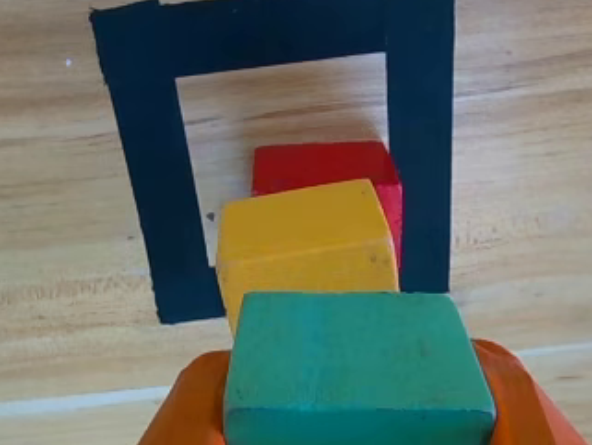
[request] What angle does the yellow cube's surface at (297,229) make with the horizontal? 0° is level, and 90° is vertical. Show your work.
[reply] Normal (right, down, forward): (-0.20, -0.85, -0.49)
Up: (0.04, 0.39, -0.92)
Result: 83°.
